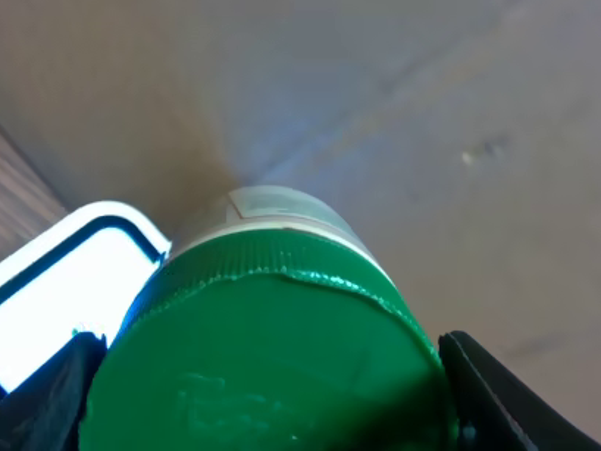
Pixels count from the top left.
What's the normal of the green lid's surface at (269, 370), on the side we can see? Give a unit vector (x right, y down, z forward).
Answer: (0.13, 0.26, -0.96)
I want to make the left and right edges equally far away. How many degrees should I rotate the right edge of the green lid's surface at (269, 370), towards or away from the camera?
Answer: turn it 5° towards the camera
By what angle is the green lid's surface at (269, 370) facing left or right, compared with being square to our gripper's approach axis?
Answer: 6° right
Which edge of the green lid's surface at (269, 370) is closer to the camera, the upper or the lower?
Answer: upper
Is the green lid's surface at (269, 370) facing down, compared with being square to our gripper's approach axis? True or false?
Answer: false
